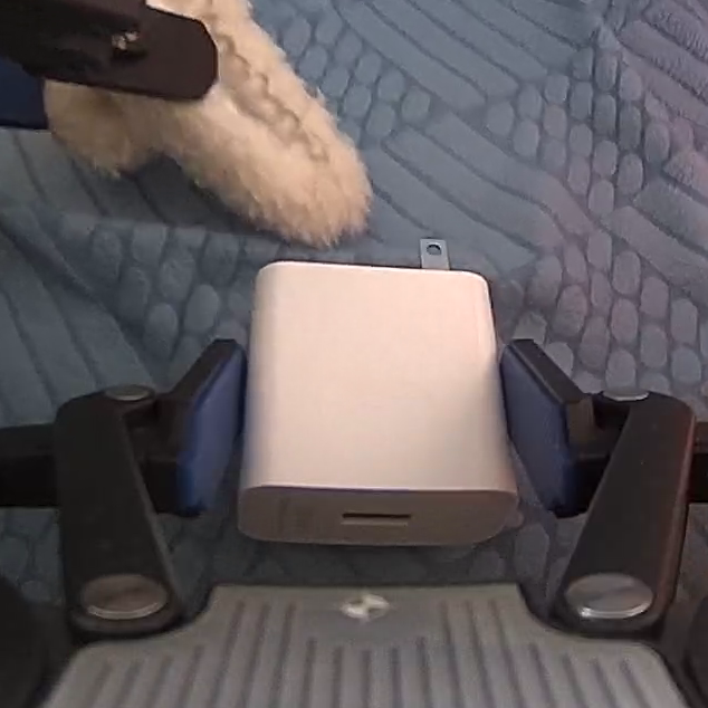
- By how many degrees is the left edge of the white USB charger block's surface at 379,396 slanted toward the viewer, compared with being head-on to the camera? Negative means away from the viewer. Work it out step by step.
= Normal (right, down, forward): [0.08, -0.49, -0.86]
Result: 7
